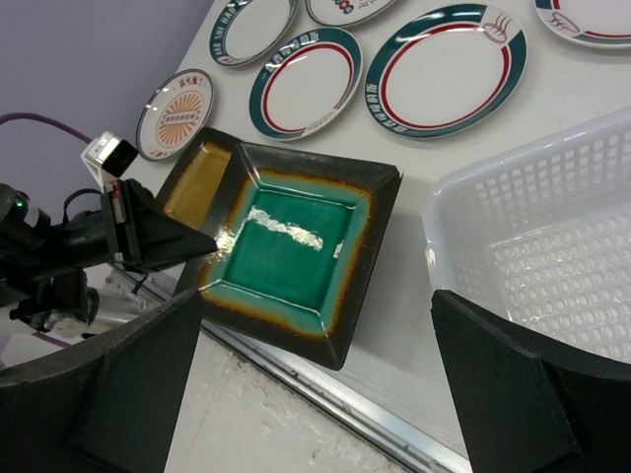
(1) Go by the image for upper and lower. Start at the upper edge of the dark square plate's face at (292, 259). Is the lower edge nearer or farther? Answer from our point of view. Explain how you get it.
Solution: Normal (right, down, forward): (-0.38, -0.29, -0.88)
Result: Nearer
